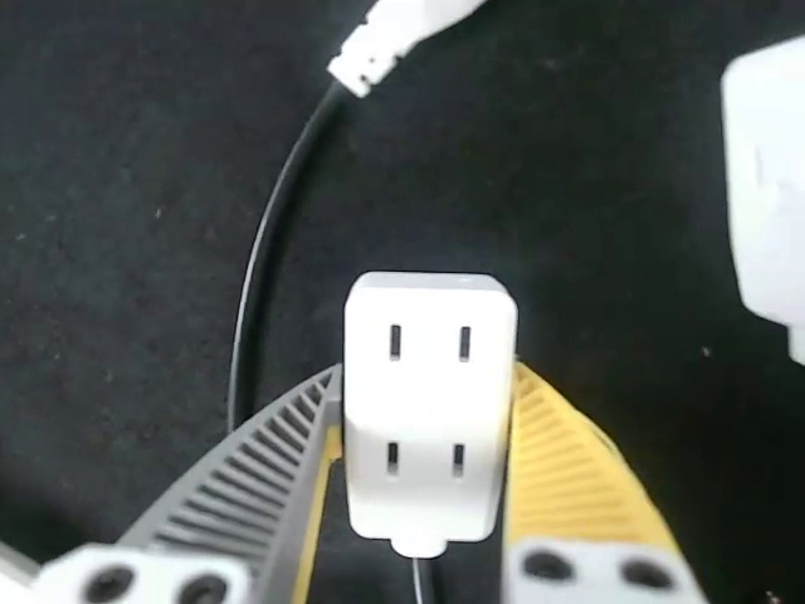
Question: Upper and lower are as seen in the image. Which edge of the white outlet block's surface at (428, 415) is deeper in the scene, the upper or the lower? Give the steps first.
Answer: Normal (right, down, forward): [-0.04, 0.19, -0.98]
Result: Lower

